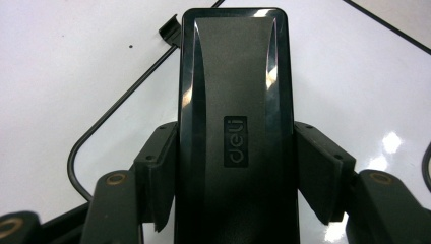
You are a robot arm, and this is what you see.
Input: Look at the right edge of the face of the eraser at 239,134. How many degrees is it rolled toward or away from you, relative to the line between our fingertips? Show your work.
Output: Normal (right, down, forward): (-0.01, -0.17, -0.99)
Line between the fingertips: (1.00, 0.00, 0.00)
Result: toward me by 1°
